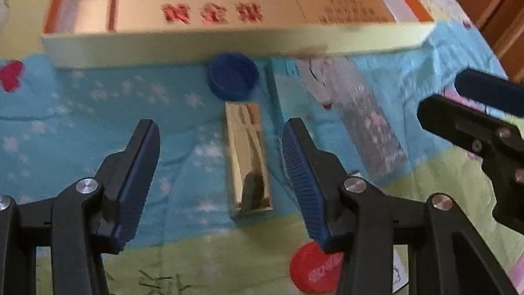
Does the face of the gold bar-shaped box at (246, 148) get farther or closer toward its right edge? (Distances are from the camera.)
farther
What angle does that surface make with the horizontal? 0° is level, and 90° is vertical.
1 degree
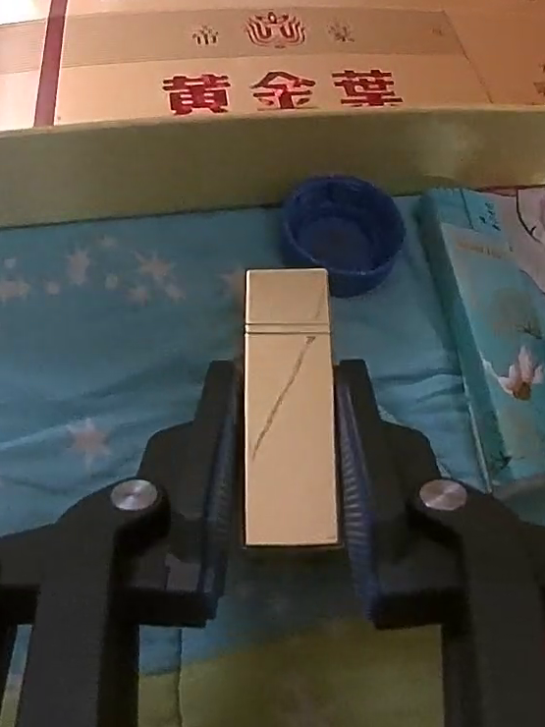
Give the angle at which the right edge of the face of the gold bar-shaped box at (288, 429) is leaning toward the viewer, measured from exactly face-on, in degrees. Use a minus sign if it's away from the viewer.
0
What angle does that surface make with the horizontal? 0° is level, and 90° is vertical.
7 degrees
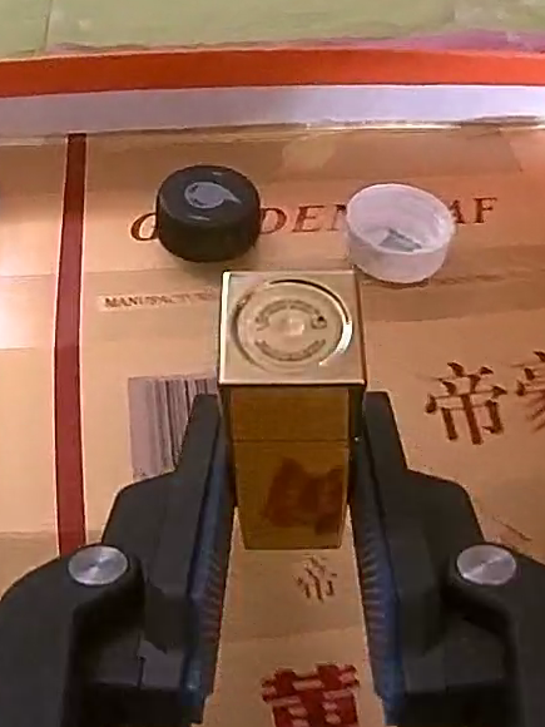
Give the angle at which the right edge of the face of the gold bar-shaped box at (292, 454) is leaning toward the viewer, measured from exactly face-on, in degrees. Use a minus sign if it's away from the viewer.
4
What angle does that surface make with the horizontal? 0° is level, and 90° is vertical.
85 degrees
